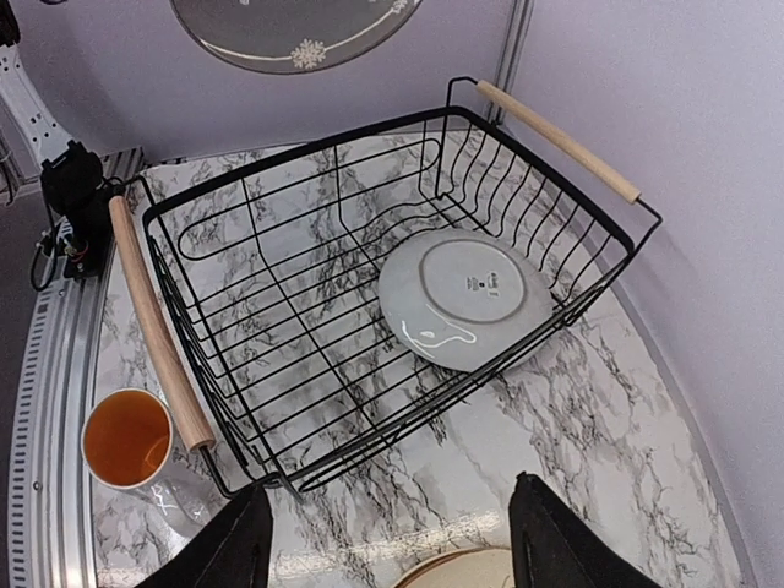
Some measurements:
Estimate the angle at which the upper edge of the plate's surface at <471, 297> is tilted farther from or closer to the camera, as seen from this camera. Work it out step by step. Normal (right, down, forward): (0.08, -0.62, -0.78)
Result: Farther from the camera by 39°
